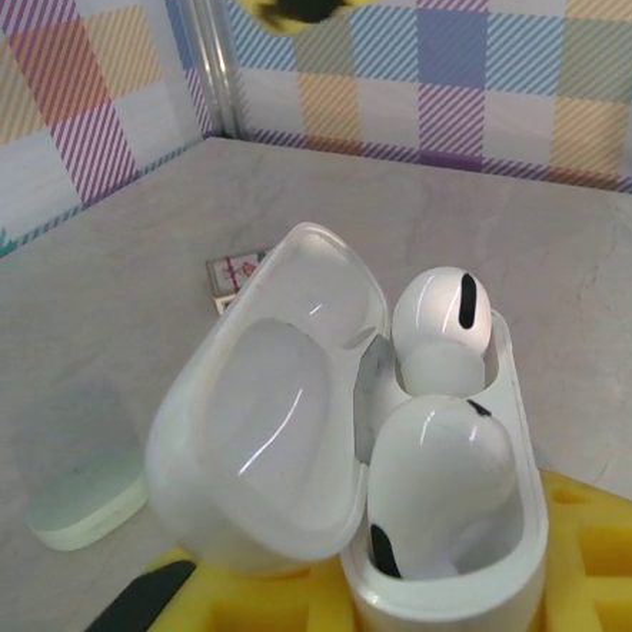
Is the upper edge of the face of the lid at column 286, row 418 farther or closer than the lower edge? farther
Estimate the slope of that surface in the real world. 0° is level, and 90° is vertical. 47 deg
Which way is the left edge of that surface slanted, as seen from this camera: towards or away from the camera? towards
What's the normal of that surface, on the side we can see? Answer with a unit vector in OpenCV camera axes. x=0.63, y=-0.64, z=-0.45
